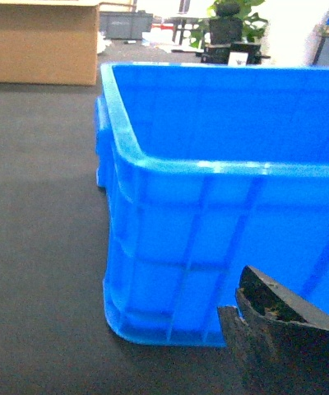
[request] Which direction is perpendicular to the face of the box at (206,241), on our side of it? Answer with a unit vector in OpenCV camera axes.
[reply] x=0.12, y=0.56, z=-0.82
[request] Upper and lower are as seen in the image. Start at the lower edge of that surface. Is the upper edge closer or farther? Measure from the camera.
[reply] closer
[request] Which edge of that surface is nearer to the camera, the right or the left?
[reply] the left edge
